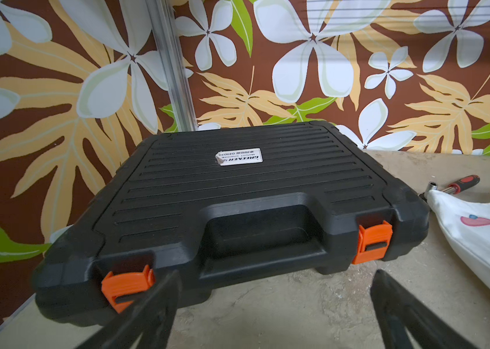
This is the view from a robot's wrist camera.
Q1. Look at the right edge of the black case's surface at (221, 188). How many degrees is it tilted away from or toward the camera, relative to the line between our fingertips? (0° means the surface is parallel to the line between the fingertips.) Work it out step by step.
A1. Normal (right, down, forward): x=-0.09, y=-0.84, z=-0.54
Line between the fingertips: x=0.99, y=0.00, z=-0.16
Result: 0°.

